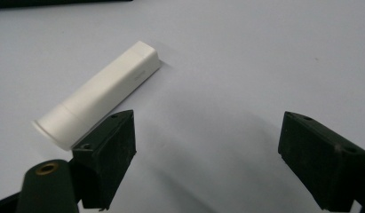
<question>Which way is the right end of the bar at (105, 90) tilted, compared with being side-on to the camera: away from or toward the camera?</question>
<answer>Away</answer>
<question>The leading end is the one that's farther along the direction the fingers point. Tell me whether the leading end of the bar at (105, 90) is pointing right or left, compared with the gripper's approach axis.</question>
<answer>Right</answer>
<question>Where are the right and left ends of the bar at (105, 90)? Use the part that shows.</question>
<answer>(154, 48) and (49, 139)</answer>
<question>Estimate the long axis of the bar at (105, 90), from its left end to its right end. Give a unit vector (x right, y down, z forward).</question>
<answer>x=0.62, y=-0.70, z=0.37</answer>
